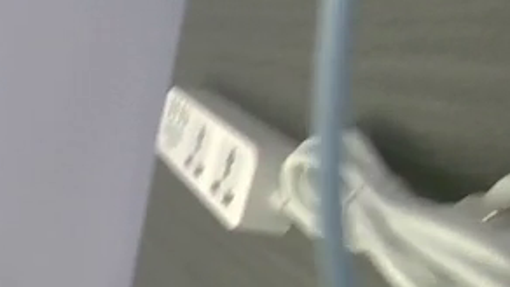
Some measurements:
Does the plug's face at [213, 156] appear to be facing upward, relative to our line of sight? yes
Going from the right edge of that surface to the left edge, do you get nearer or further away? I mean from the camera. further away
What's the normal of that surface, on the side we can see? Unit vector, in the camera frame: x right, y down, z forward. x=-0.89, y=-0.09, z=-0.45
